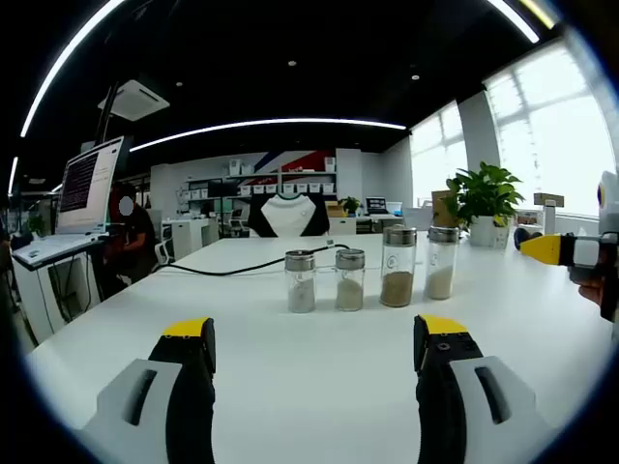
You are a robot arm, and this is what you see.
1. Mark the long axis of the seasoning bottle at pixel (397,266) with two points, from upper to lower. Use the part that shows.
(398,225) and (395,306)
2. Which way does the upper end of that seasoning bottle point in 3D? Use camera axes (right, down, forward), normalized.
(-0.04, -1.00, -0.08)
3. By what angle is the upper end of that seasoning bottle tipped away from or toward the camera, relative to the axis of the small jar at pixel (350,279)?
2 degrees away from the camera
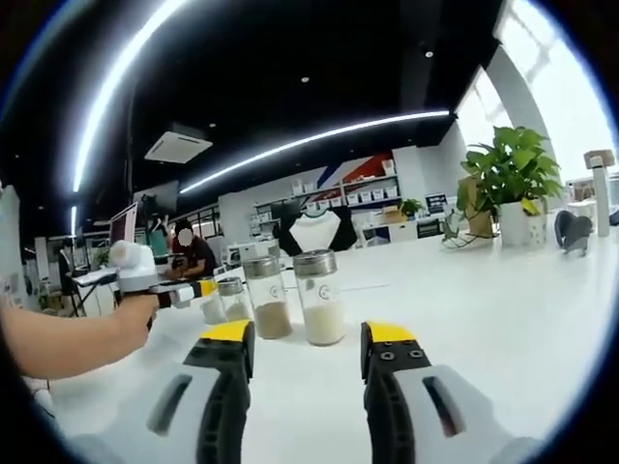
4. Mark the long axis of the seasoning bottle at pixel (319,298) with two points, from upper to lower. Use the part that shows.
(311,251) and (328,345)
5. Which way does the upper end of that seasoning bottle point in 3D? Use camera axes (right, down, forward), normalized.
(-0.17, -0.98, -0.01)
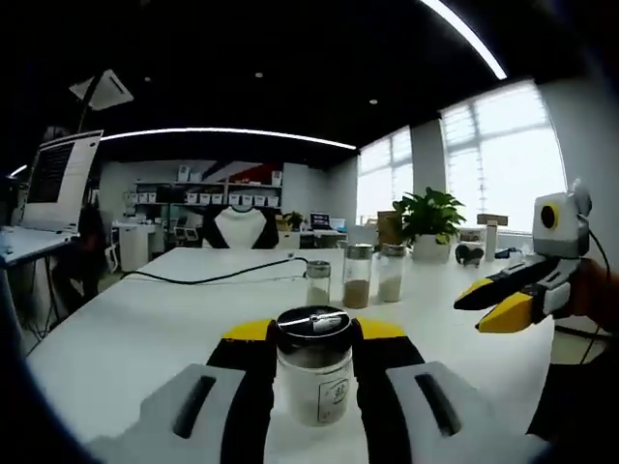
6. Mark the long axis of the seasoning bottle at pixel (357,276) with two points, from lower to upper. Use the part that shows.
(353,308) and (360,244)
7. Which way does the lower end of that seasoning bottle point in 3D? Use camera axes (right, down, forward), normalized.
(-0.07, 1.00, 0.03)
